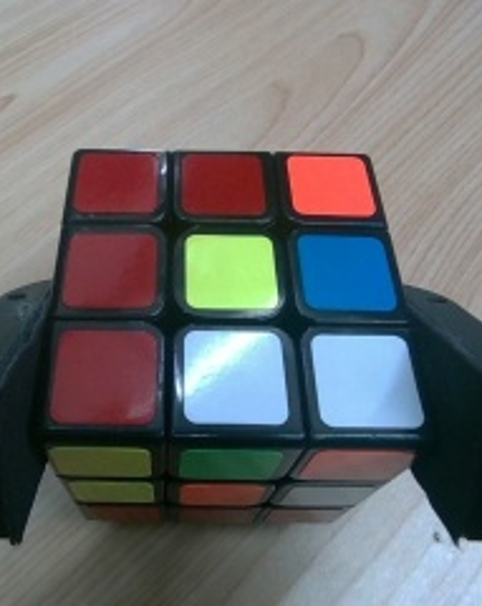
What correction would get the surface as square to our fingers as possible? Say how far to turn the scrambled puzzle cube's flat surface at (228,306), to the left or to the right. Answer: Turn it 1 degree left
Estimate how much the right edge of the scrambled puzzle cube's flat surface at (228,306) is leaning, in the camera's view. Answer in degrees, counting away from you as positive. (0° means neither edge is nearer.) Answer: 7
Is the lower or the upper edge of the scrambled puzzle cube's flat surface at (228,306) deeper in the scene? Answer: Upper
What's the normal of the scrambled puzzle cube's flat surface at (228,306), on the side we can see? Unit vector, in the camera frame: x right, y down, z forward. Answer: (0.12, -0.46, -0.88)
